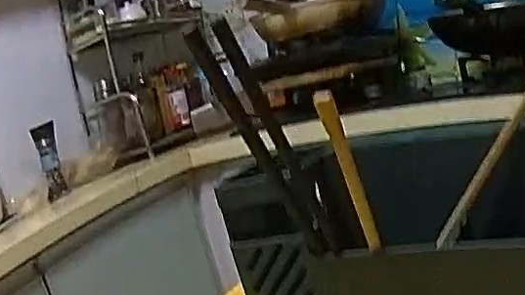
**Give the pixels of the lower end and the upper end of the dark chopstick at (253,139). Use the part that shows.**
(321,251) and (187,29)

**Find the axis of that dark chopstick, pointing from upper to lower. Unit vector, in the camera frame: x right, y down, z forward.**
(0.49, 0.79, 0.37)

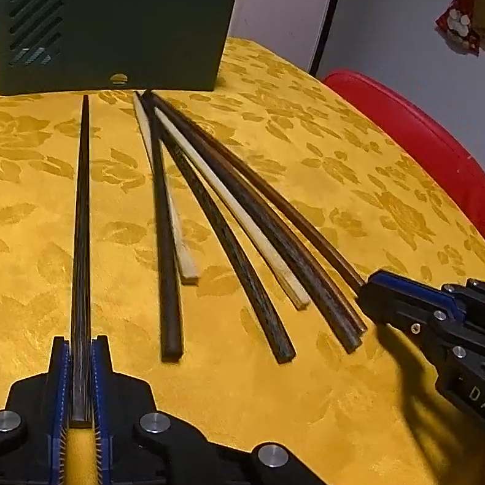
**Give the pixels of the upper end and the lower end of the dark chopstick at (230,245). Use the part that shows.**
(163,133) and (287,362)

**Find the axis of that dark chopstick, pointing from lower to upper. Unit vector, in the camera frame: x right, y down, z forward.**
(-0.42, -0.70, 0.59)

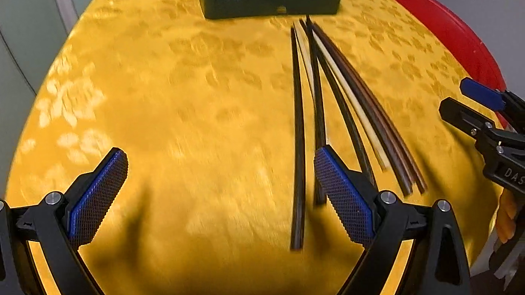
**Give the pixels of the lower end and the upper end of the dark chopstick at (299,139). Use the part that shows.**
(295,250) and (291,27)

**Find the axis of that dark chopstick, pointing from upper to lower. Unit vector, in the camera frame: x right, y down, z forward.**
(-0.08, 0.85, -0.51)

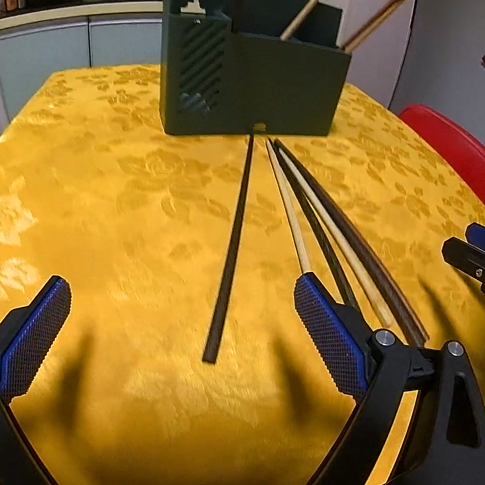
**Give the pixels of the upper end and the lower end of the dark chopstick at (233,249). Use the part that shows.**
(252,134) and (208,363)

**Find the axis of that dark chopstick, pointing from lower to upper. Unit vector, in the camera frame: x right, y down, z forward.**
(0.11, -0.73, 0.68)

